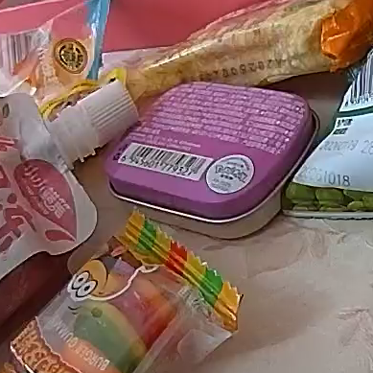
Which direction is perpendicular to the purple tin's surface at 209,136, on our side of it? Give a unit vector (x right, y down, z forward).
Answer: x=-0.34, y=-0.70, z=-0.63
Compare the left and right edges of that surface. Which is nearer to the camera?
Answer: the right edge
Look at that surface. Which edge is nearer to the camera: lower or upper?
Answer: the lower edge
